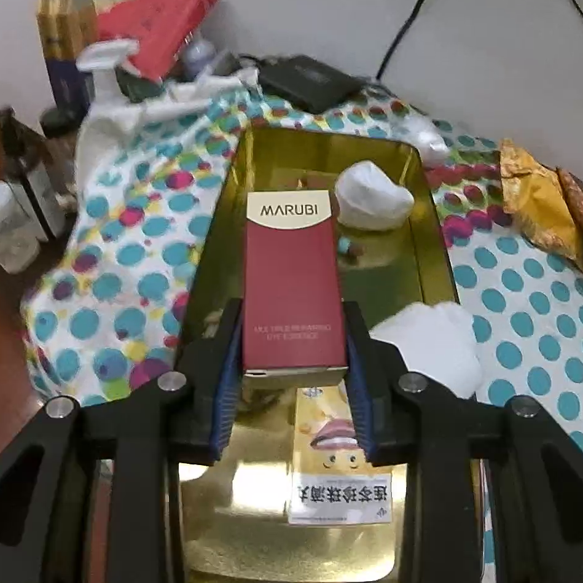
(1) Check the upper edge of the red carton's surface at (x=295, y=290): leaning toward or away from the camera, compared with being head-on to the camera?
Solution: Away from the camera
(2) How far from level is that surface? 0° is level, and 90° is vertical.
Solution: 13 deg
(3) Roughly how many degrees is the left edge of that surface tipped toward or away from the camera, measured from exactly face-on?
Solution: Toward the camera by 2 deg
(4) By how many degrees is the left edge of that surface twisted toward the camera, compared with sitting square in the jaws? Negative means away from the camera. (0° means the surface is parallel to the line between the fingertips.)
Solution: 1
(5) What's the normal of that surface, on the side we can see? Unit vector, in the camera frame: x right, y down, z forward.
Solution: x=0.02, y=-0.35, z=-0.94
